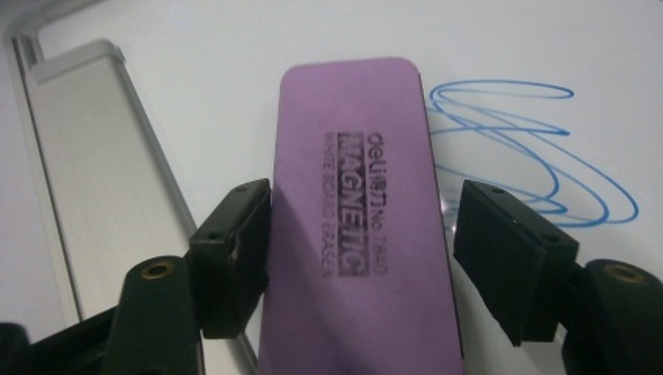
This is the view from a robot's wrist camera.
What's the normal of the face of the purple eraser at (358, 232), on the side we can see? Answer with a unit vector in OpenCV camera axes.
[-0.10, -0.35, -0.93]
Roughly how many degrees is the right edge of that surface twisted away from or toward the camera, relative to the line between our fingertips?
6° toward.
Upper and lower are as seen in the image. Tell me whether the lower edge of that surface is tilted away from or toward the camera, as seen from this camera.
Toward.
